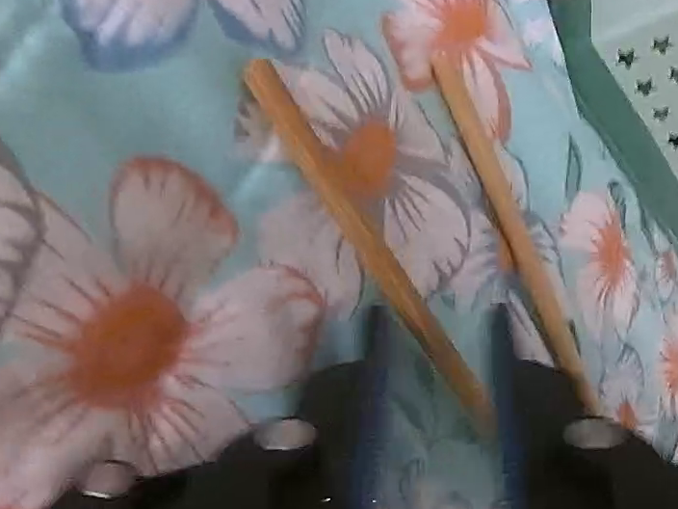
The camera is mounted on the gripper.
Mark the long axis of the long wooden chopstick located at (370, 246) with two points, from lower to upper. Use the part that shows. (496, 426) and (251, 61)
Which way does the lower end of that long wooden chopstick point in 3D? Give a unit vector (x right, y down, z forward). (0.54, 0.77, 0.34)
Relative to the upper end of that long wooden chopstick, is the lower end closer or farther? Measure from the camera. farther
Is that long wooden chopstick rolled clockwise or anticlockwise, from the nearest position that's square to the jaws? anticlockwise
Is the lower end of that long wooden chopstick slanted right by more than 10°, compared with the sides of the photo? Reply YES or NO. YES
